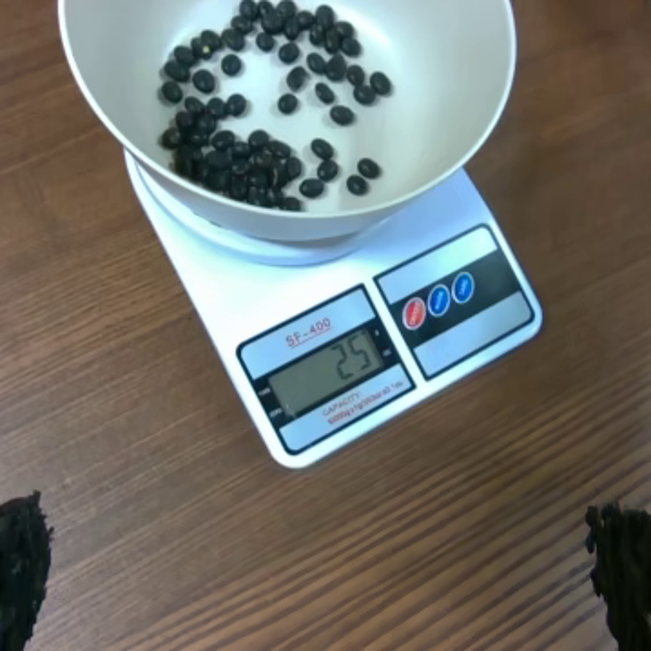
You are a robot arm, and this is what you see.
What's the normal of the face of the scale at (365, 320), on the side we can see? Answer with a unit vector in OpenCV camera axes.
(0.18, -0.14, -0.97)
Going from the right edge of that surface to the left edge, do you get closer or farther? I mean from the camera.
closer
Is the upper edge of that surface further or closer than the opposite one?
further
